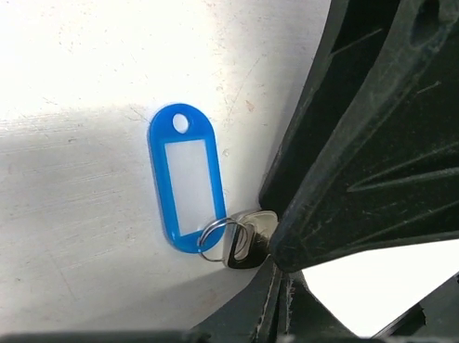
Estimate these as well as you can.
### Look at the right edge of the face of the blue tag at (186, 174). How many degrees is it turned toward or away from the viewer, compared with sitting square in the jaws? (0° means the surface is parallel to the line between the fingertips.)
43° away

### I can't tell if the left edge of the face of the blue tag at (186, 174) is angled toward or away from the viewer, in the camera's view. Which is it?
Toward

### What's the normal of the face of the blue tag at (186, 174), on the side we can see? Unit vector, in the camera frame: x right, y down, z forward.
[0.54, 0.04, -0.84]

